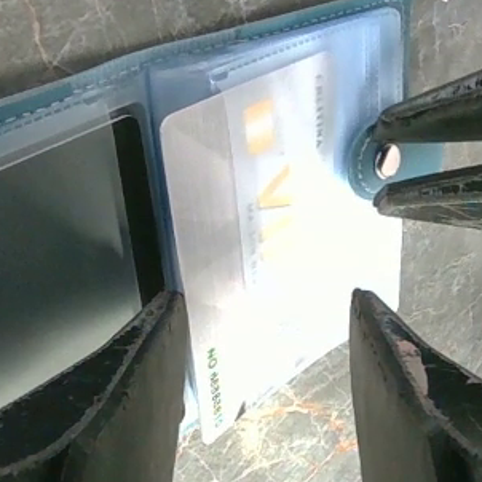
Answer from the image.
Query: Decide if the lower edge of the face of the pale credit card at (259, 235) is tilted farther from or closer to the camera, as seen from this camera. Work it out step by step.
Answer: Normal (right, down, forward): (0.62, 0.37, -0.69)
Result: farther from the camera
